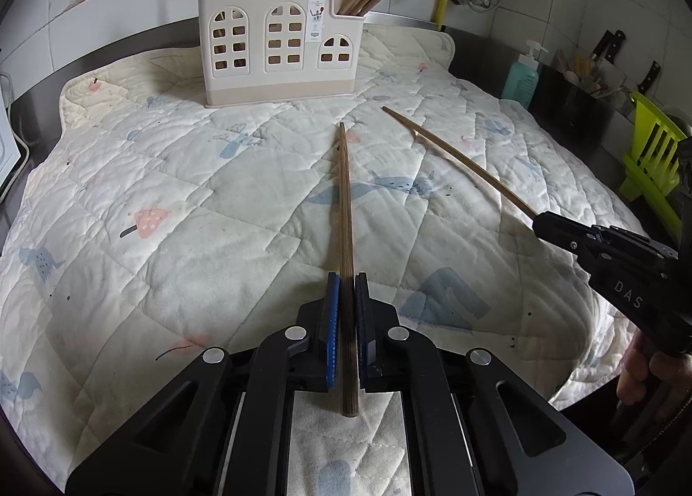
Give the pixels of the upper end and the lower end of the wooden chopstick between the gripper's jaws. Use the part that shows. 343,122 and 350,417
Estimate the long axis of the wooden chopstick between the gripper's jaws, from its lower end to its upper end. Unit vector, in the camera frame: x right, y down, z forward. (-0.02, -0.79, 0.61)
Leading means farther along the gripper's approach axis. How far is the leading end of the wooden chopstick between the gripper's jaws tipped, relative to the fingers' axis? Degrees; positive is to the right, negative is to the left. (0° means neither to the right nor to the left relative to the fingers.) -1
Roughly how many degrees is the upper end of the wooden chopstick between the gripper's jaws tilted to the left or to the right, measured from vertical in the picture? left by 1°
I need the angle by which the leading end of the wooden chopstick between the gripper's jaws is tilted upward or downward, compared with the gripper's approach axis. up by 29°
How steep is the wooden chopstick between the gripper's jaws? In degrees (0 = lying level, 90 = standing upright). 1°
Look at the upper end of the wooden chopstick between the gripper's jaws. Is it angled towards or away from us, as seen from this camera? away
